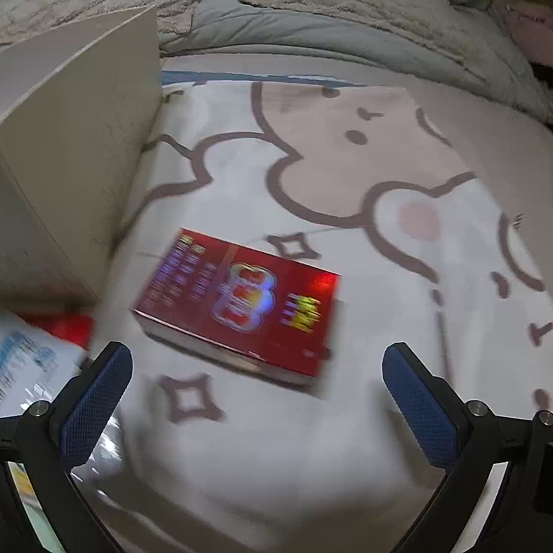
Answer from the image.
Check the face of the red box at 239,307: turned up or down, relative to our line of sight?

Up

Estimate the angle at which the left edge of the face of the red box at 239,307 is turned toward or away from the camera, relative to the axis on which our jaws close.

4° toward

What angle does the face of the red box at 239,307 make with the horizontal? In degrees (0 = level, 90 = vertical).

3°

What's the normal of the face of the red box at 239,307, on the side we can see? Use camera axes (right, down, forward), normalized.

(0.12, -0.53, -0.84)

